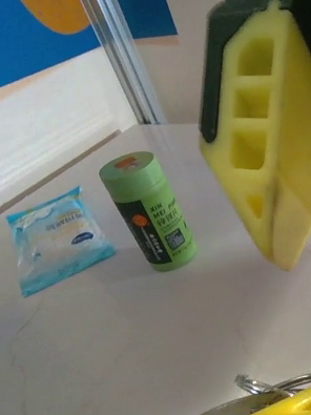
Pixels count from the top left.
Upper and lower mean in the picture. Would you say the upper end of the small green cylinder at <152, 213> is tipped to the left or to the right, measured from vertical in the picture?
Left.
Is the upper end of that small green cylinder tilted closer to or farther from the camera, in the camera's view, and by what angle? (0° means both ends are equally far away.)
26 degrees closer.
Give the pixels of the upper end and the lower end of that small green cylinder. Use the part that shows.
<124, 154> and <178, 267>
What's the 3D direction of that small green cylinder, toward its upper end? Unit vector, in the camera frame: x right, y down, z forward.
x=-0.36, y=-0.83, z=-0.42
